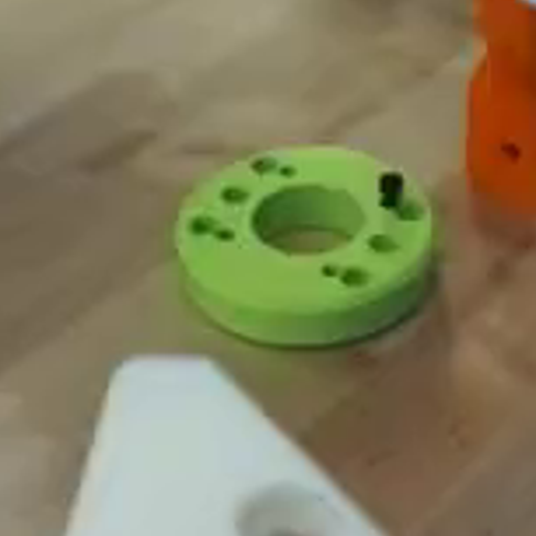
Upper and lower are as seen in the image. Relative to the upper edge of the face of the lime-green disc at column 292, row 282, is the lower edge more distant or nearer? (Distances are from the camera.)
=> nearer
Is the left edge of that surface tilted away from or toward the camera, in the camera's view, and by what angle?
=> 4 deg away
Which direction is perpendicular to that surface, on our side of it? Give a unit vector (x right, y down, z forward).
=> [-0.06, -0.75, -0.66]
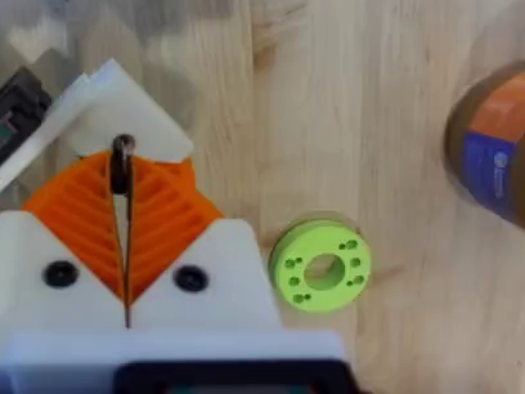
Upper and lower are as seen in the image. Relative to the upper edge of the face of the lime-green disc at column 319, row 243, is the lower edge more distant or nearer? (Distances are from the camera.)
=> more distant
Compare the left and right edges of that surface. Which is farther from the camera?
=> right
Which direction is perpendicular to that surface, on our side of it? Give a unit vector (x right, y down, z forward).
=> [0.32, 0.36, -0.87]
